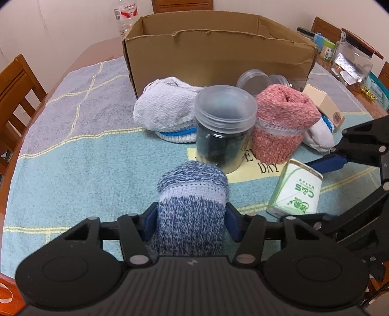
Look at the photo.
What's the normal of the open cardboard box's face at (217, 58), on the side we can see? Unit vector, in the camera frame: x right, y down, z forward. (0.13, 0.82, -0.55)
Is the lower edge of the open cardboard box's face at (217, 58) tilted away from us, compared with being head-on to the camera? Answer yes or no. yes
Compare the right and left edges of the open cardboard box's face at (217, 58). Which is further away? right
